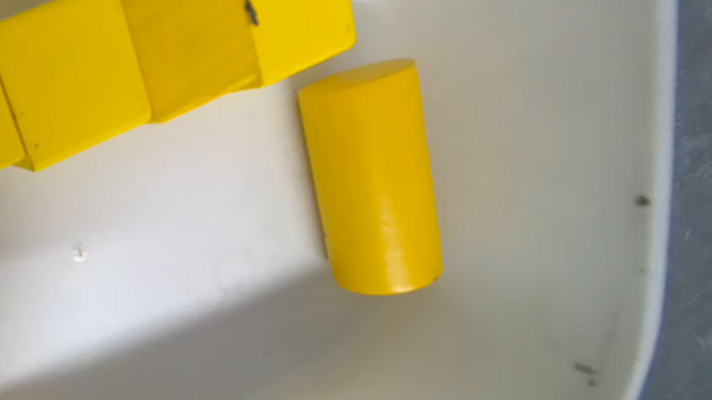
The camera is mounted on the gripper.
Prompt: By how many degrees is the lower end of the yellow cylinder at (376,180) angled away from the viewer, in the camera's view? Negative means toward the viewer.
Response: 18

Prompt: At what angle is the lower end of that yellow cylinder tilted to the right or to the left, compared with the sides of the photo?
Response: to the right by 7 deg

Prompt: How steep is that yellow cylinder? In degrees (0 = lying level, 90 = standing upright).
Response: 1 deg

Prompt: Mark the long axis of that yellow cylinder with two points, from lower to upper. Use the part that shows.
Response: (391,294) and (361,66)

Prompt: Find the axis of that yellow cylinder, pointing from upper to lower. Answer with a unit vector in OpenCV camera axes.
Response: (0.13, 0.94, 0.32)

